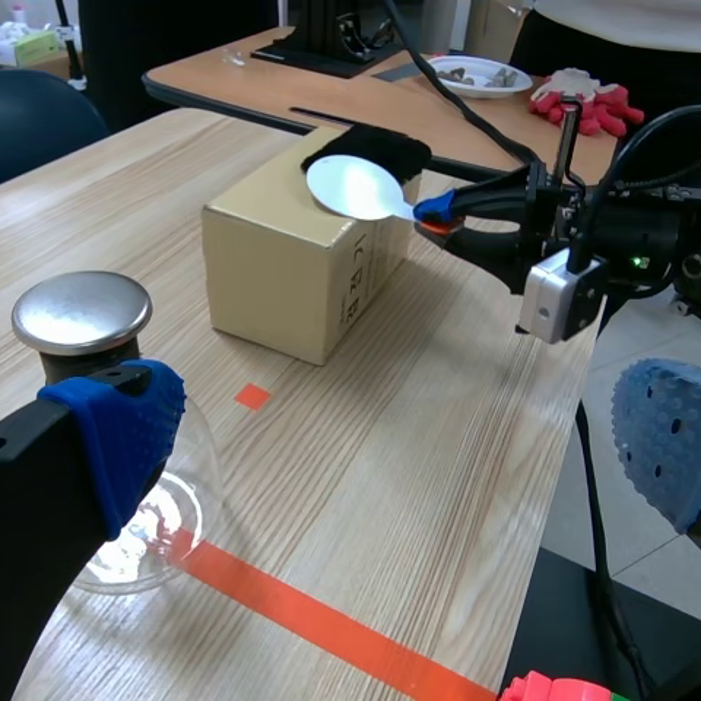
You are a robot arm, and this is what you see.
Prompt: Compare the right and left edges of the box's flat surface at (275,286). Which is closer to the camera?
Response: the right edge

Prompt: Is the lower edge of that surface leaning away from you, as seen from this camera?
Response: yes

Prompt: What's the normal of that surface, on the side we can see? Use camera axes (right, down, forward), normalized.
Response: (-0.40, 0.57, -0.71)

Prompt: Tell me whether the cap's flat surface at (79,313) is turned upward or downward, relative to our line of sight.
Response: upward

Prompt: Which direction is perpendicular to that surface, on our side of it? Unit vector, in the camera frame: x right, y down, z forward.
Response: (0.14, -0.75, -0.65)

